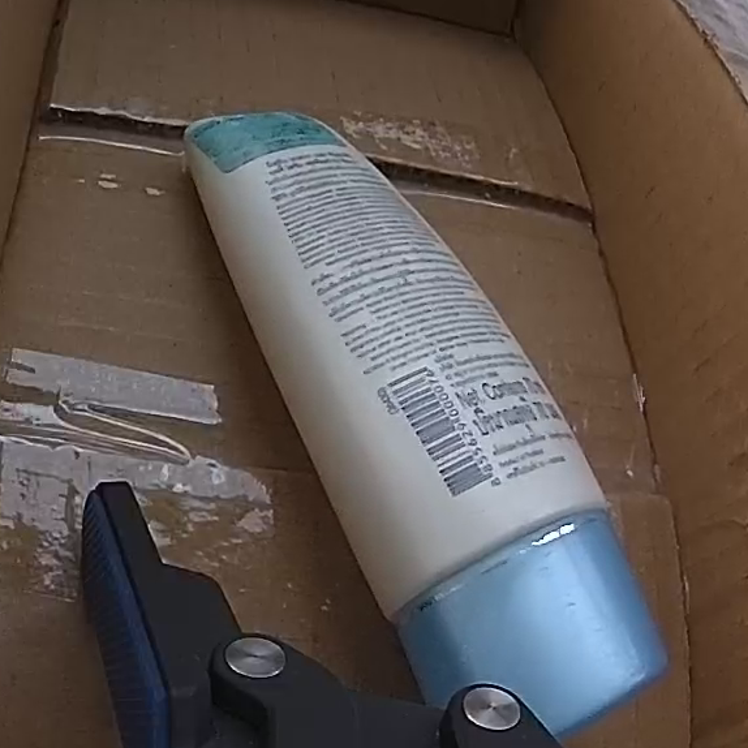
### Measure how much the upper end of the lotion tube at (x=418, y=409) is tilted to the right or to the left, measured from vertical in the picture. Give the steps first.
Ends: upper (x=219, y=104); lower (x=571, y=734)
Result: left by 29°

